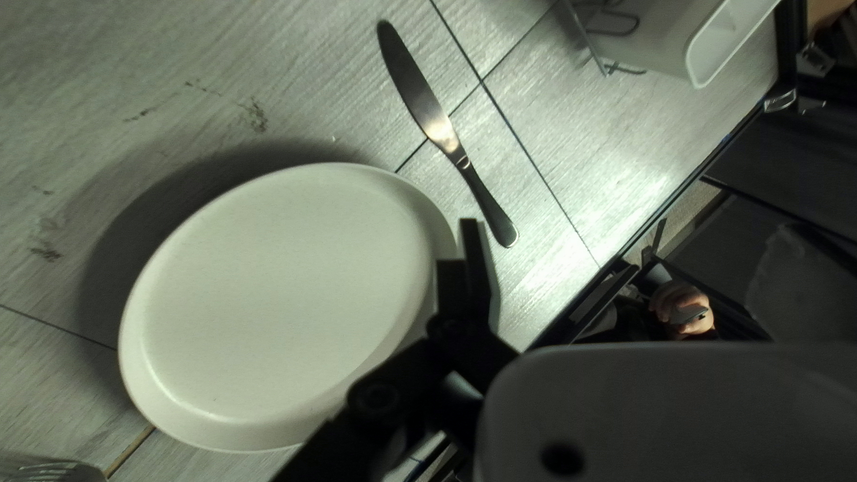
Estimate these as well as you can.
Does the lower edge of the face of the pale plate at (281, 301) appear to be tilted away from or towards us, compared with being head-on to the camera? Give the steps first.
Normal (right, down, forward): x=0.51, y=0.45, z=-0.73
Result: away

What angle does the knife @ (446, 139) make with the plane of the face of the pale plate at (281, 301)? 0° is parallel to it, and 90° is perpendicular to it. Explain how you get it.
Ends: lower (514, 244); upper (373, 26)
Axis, upper to lower (right, down, forward): x=0.48, y=0.58, z=0.66
Other normal: x=0.51, y=0.45, z=-0.73
Result: 1°

